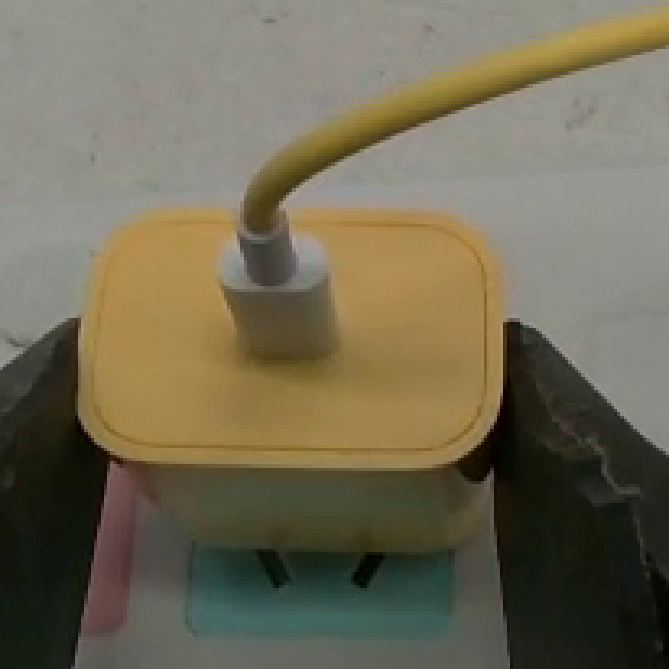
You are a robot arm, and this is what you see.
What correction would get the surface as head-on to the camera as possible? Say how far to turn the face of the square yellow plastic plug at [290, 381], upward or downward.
turn it down by 23 degrees
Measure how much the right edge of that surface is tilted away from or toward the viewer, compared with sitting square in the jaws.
toward by 3 degrees
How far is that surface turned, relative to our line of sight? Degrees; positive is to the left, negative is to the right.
6
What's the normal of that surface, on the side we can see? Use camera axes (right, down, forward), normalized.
[-0.06, -0.43, -0.90]
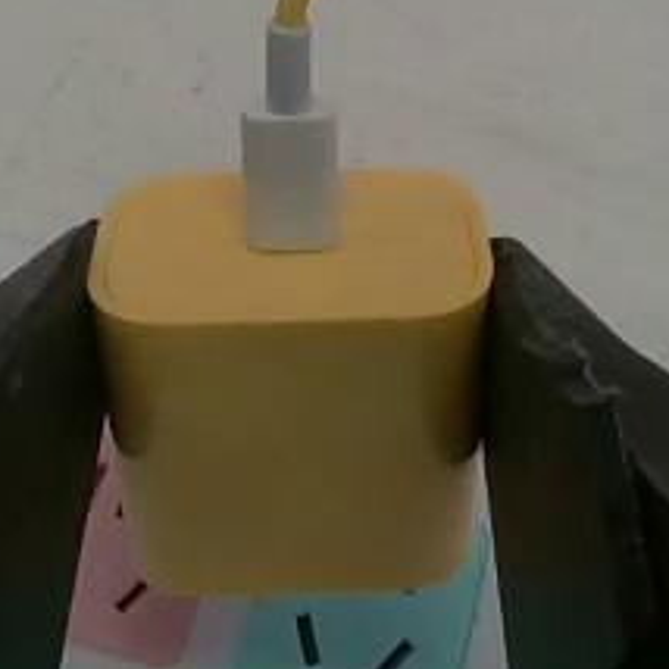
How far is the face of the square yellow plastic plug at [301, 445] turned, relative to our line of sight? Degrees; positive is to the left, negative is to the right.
2
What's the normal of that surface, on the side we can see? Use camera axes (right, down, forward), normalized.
[0.00, 0.65, -0.76]
